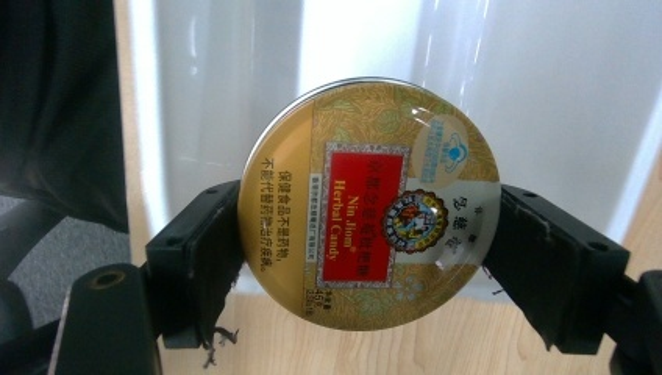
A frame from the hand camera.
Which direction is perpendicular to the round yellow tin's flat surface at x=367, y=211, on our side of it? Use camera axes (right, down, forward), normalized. [0.05, 0.29, -0.96]
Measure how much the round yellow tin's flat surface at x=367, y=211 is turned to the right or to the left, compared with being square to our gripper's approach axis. 2 degrees right
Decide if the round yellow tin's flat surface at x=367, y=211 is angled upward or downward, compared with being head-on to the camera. down
